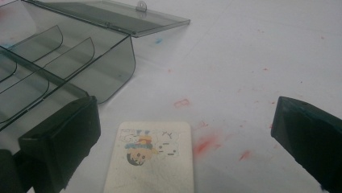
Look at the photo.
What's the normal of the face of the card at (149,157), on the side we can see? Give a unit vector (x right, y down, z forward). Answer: (-0.03, -0.65, -0.76)
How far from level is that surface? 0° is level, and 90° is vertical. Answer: 0 degrees
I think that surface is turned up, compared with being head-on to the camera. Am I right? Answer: yes
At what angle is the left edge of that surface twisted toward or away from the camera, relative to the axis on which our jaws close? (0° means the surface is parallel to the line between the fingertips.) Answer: 2 degrees away
